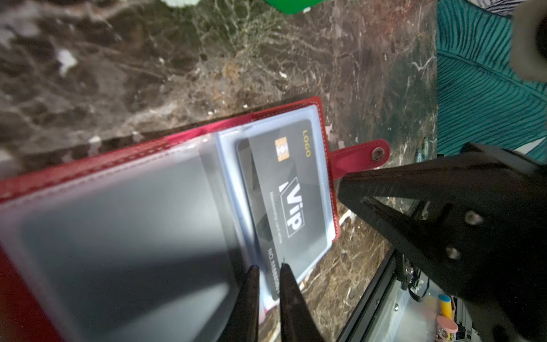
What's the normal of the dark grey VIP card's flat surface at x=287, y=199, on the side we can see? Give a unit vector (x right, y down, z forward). (0.66, 0.06, -0.75)
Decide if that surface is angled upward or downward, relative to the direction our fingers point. upward
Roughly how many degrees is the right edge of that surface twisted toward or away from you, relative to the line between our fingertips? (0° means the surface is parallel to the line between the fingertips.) 39° away from me
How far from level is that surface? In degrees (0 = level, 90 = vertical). 1°
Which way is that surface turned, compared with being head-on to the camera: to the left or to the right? to the right
